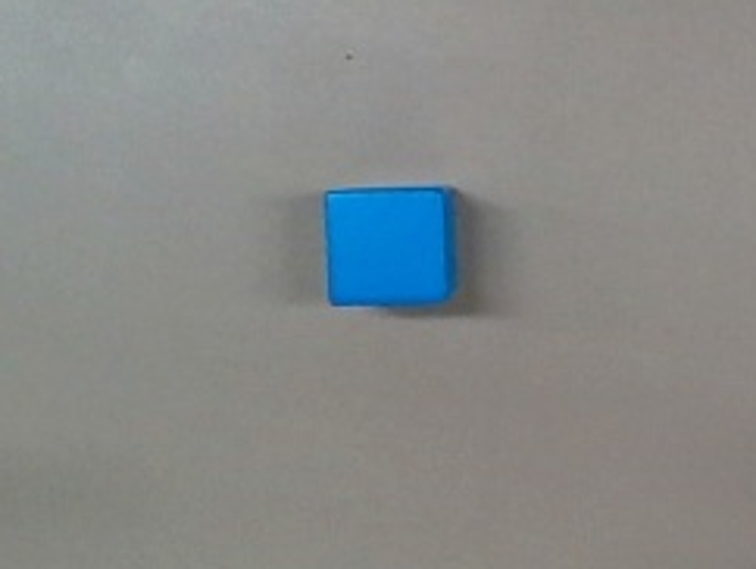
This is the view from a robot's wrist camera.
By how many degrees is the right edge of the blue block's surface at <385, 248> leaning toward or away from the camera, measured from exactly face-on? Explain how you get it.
Normal (right, down, forward): (-0.17, 0.02, -0.99)
Result: Toward the camera by 9 degrees
